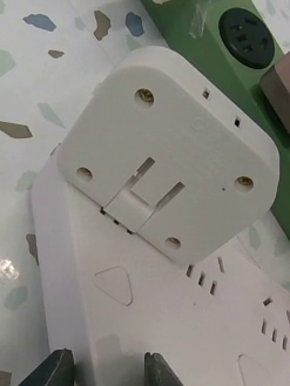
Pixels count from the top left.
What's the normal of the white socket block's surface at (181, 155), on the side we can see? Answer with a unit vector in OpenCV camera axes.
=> x=-0.26, y=0.57, z=-0.78
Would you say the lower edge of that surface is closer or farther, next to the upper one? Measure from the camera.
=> Farther
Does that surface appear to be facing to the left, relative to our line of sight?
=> Yes
